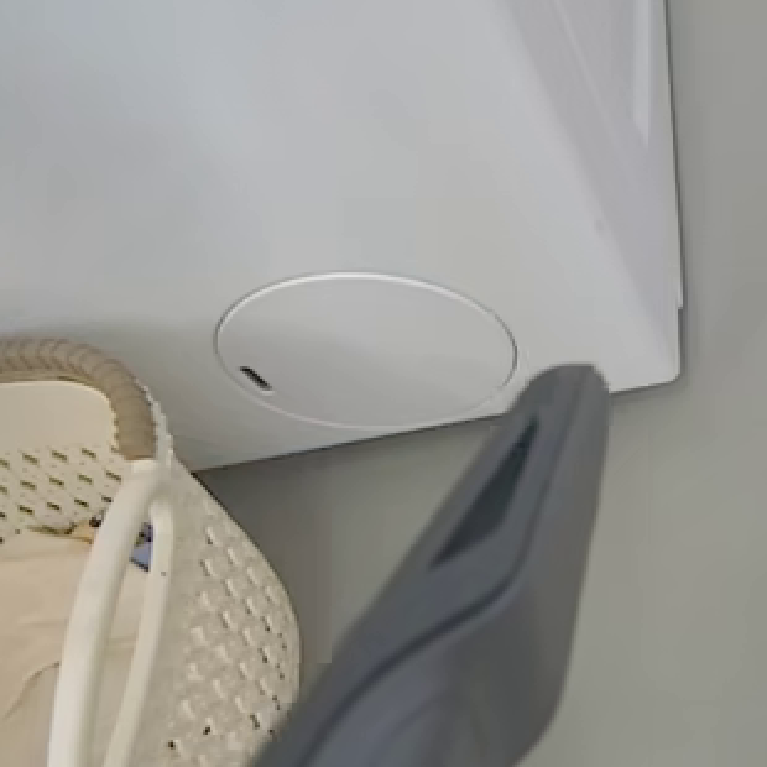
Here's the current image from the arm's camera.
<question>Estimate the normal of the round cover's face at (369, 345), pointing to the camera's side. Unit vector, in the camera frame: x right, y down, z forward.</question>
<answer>x=-0.08, y=0.86, z=-0.51</answer>
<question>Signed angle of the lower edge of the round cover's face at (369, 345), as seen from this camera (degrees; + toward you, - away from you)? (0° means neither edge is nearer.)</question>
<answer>-58</answer>
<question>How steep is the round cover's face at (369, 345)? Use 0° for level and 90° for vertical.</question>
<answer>89 degrees</answer>
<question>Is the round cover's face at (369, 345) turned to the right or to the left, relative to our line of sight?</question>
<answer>Left</answer>
